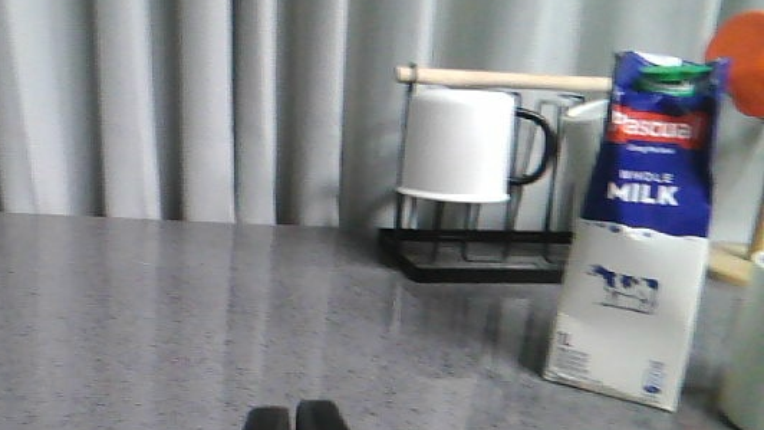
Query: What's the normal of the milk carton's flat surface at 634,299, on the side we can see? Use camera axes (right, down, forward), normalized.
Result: (-0.32, 0.23, -0.92)
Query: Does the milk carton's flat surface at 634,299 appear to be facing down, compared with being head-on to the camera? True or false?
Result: true
